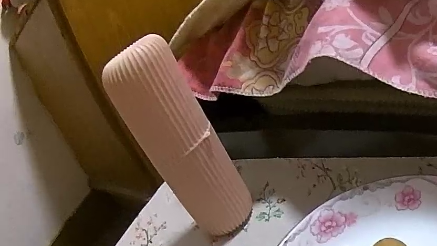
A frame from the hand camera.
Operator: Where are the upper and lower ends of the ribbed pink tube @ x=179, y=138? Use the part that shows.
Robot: x=130, y=45 and x=237, y=230
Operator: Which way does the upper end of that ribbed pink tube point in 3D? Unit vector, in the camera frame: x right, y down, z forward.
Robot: [-0.45, -0.81, -0.37]
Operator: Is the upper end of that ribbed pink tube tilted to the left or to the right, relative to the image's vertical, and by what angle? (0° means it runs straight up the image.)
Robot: 30° left.
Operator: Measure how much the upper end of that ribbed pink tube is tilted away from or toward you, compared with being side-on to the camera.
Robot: 22° toward.
